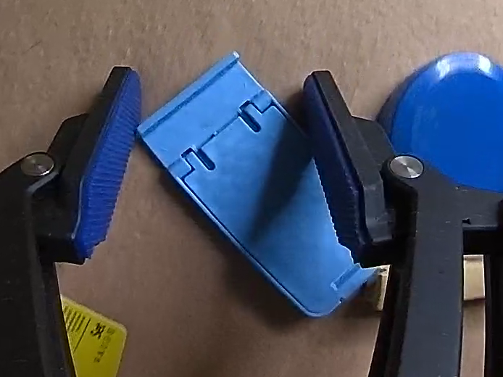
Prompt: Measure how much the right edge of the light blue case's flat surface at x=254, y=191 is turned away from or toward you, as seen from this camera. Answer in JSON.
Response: {"direction": "away", "degrees": 4}

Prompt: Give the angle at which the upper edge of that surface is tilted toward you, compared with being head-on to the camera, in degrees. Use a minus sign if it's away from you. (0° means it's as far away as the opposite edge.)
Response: 2

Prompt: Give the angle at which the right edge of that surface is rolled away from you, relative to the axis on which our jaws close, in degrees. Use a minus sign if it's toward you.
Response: -1

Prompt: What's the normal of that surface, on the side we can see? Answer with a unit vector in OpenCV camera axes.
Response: (0.07, 0.02, -1.00)

